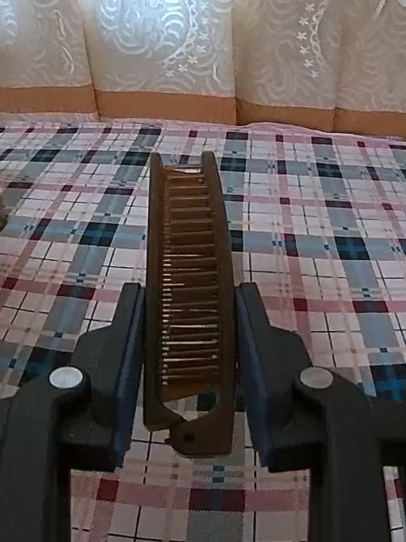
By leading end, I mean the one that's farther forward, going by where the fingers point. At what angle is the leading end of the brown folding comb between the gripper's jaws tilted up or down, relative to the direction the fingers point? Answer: up by 36 degrees
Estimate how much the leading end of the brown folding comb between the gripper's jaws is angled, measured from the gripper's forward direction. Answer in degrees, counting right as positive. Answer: -2
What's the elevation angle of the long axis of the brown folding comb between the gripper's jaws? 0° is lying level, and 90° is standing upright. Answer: 20 degrees
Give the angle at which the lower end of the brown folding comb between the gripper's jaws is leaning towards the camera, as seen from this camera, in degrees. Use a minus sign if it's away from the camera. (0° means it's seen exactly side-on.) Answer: 27
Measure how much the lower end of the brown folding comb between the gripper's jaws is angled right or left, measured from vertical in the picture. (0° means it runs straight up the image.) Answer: right by 2 degrees
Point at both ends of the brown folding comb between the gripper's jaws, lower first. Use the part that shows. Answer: <192, 458> and <182, 153>
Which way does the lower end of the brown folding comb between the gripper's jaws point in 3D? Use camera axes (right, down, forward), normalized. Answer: x=0.05, y=0.88, z=-0.47
